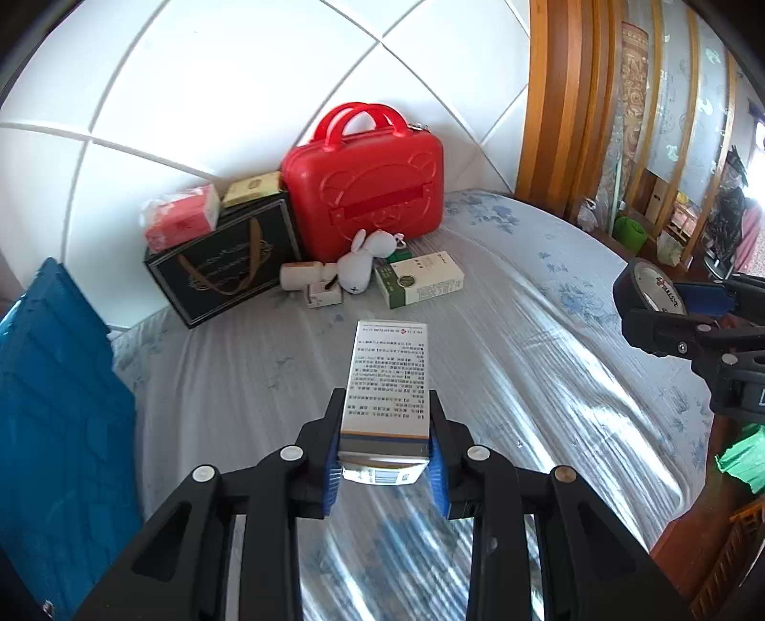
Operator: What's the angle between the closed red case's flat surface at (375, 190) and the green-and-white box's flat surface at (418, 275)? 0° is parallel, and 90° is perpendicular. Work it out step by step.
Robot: Normal (right, down, forward): [0.47, 0.59, -0.66]
Other normal: [-0.06, -0.65, -0.76]
Result: 85 deg.
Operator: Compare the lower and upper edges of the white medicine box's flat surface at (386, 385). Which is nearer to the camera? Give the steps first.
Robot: Normal (right, down, forward): [0.00, -0.69, -0.72]
Result: Lower.
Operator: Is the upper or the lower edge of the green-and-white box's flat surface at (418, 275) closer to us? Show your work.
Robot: Normal (right, down, forward): [-0.06, -0.65, -0.76]
Result: Lower.
